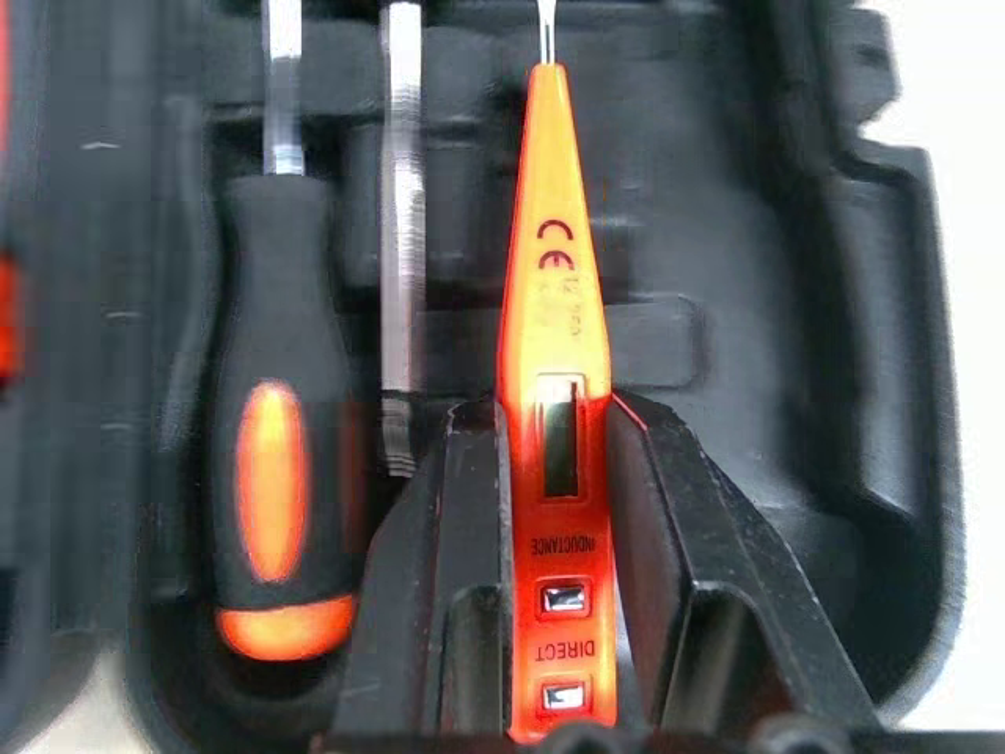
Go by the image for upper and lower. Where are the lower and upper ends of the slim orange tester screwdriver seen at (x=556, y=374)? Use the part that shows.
(x=570, y=743) and (x=542, y=3)
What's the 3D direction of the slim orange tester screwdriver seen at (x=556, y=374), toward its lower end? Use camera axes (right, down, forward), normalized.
(0.02, 0.99, -0.14)
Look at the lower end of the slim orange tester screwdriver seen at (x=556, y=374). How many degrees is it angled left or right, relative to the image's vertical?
right by 2°
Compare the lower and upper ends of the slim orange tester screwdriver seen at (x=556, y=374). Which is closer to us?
lower
